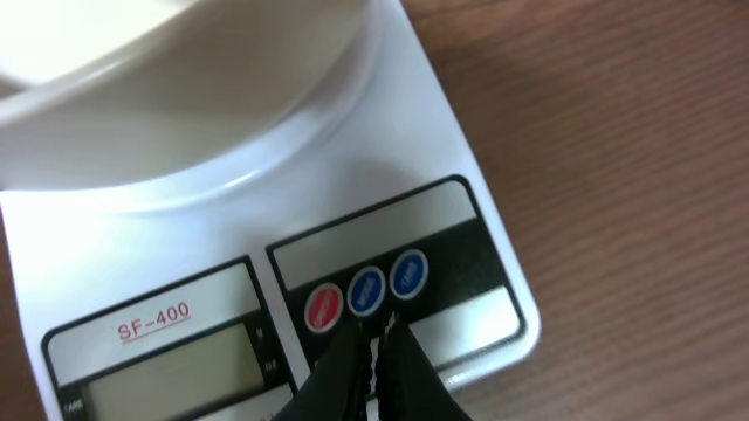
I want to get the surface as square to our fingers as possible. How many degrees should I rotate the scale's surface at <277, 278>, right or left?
turn it left by 1°

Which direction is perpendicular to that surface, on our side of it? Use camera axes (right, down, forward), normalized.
[0.00, -0.13, -0.99]

